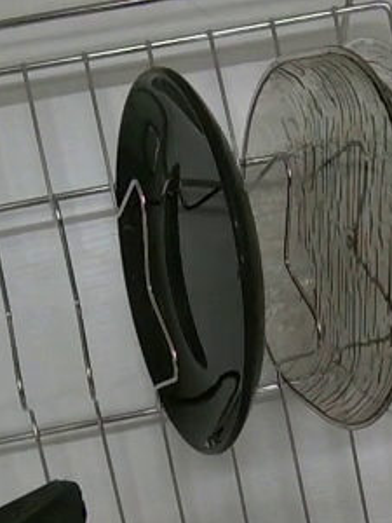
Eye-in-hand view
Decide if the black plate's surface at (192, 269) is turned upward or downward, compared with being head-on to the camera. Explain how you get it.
Normal (right, down, forward): (-0.92, 0.13, -0.37)
Result: Down.
